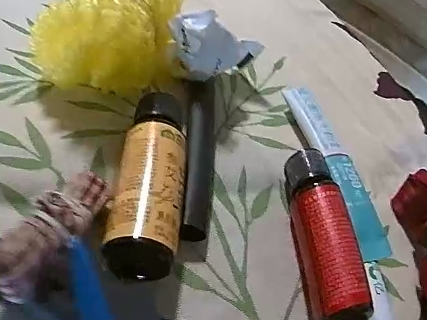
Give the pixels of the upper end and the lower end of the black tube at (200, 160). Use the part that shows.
(201, 78) and (193, 241)
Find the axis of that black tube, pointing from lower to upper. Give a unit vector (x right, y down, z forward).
[0.01, -0.73, 0.68]
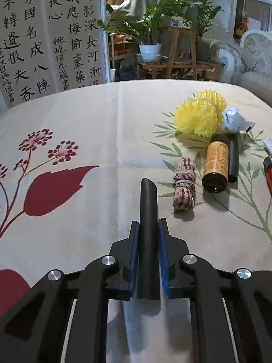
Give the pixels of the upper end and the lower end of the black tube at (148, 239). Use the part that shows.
(148, 178) and (148, 300)
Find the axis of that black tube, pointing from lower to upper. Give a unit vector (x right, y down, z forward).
[0.05, -0.70, 0.71]
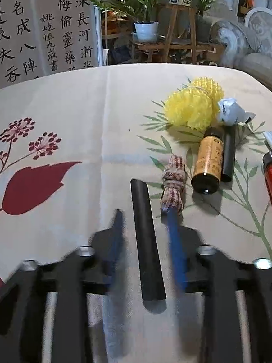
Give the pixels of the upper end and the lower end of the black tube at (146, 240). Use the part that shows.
(137, 178) and (155, 300)
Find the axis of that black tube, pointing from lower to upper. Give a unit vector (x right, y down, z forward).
[-0.09, -0.76, 0.64]
